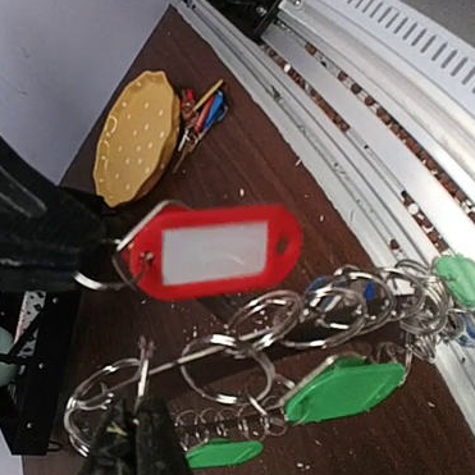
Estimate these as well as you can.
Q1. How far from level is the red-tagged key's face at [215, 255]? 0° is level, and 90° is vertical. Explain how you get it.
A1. Normal (right, down, forward): [0.46, 0.22, -0.86]
Up: [-0.70, -0.20, -0.69]
Result: 77 degrees.

